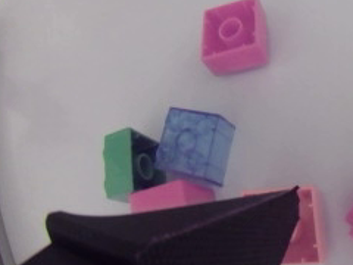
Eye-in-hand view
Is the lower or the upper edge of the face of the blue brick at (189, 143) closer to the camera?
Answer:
lower
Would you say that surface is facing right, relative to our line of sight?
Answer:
no
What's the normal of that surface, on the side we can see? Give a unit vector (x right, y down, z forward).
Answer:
[-0.51, -0.29, -0.81]
